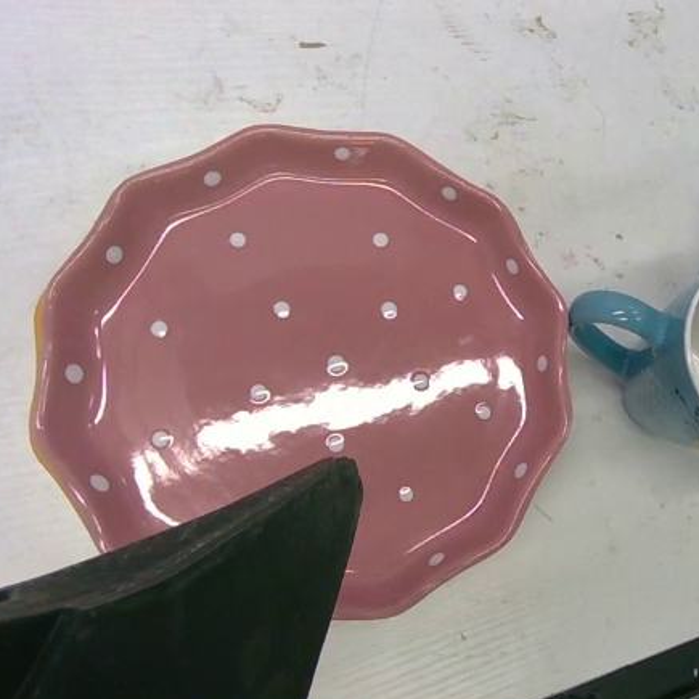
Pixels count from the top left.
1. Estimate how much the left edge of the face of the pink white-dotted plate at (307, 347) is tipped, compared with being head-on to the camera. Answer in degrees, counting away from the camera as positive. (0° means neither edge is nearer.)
6
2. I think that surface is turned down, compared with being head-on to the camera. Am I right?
nope
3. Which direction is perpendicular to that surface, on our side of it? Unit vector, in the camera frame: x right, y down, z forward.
(-0.06, -0.19, -0.98)
